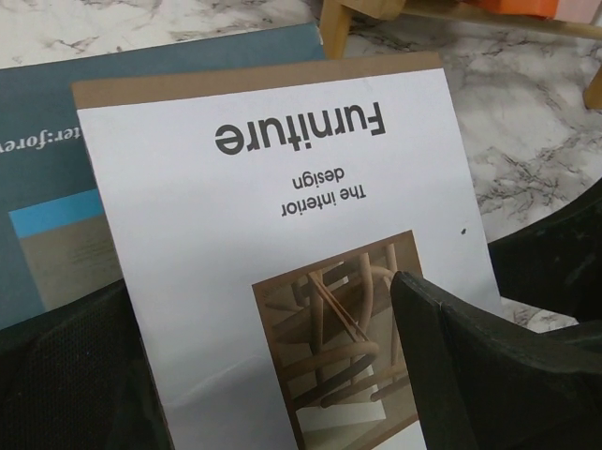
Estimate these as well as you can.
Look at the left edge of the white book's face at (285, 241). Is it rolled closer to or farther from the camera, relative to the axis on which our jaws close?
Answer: closer
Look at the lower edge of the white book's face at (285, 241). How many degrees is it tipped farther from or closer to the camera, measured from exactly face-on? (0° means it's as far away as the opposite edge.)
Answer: closer by 3°
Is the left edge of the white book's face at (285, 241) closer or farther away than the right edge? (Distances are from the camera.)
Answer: closer
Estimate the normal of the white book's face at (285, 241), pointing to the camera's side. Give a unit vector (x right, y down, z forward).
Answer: [0.44, -0.08, -0.89]
